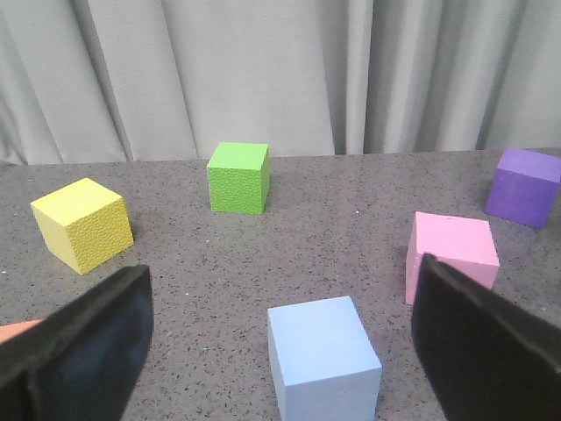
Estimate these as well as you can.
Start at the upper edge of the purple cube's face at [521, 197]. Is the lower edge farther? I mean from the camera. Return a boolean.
true

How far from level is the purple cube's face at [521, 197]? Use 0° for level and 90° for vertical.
89 deg

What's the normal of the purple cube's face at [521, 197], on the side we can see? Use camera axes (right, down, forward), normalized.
[-0.55, 0.50, -0.67]

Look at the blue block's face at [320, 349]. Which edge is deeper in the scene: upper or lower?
the upper edge

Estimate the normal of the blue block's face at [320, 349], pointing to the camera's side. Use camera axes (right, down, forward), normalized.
[-0.01, -0.82, -0.58]

